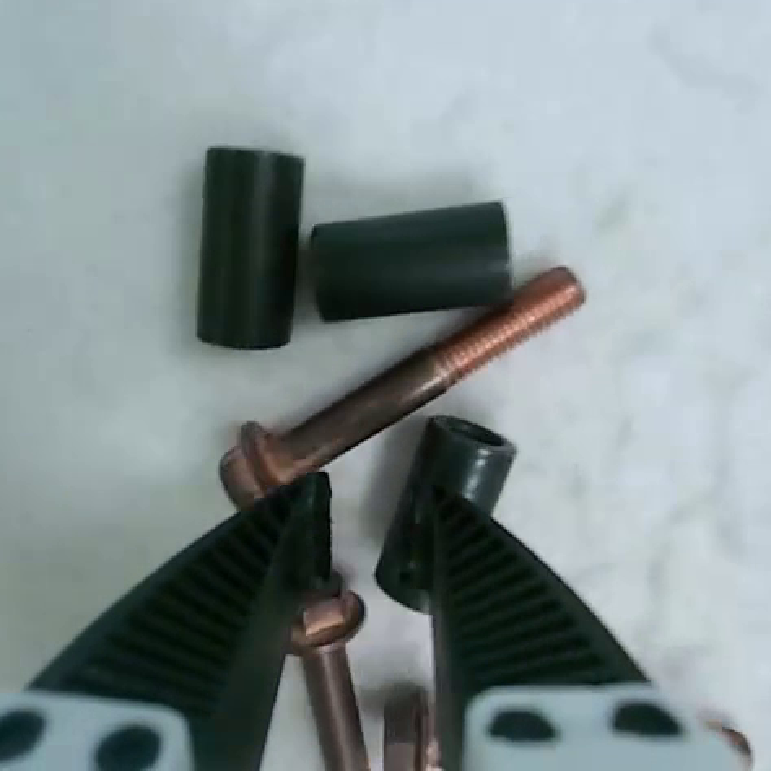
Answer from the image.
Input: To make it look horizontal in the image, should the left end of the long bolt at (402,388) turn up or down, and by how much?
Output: turn it up by 30 deg
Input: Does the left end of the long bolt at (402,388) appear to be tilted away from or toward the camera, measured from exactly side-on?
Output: away
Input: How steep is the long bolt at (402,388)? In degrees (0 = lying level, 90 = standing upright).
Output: 3 deg
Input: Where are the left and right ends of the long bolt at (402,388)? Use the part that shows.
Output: (225,491) and (581,284)
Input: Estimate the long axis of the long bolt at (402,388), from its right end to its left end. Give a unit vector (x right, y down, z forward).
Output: (-0.85, 0.50, 0.15)
